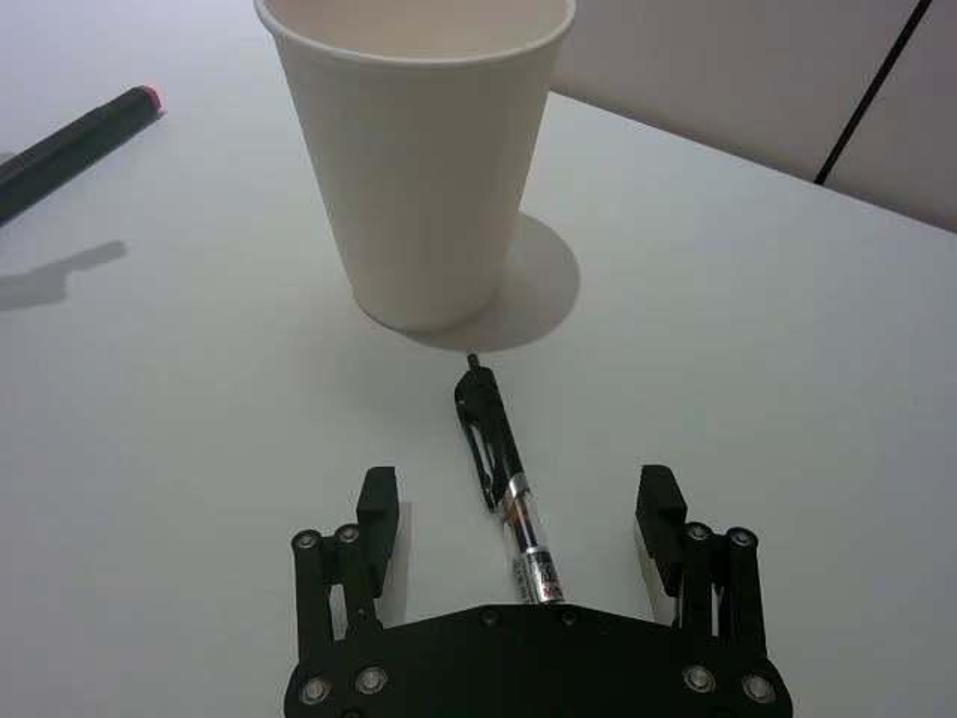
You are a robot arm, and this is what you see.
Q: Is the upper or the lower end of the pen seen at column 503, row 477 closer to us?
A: Lower.
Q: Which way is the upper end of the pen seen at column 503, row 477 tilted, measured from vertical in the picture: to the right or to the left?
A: Left.
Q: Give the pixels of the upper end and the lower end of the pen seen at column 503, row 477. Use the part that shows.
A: column 461, row 357 and column 548, row 606
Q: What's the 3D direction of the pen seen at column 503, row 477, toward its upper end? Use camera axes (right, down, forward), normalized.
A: [-0.28, -0.76, 0.59]
